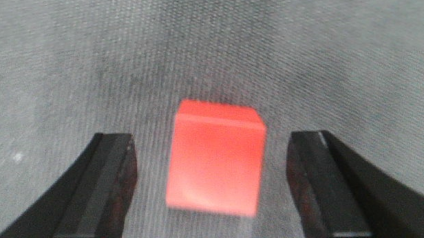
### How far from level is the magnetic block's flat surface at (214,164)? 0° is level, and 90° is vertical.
4°

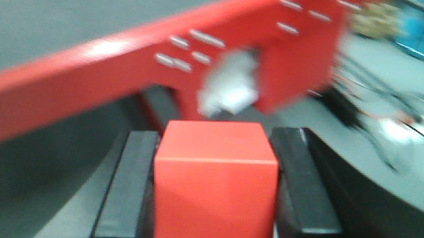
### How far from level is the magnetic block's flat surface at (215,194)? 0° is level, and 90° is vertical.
59°

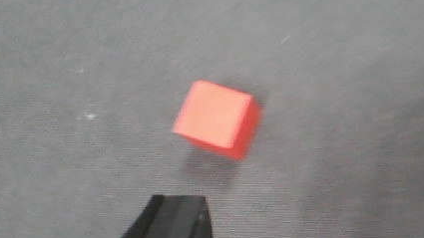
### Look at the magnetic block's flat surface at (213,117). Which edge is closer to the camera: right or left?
right

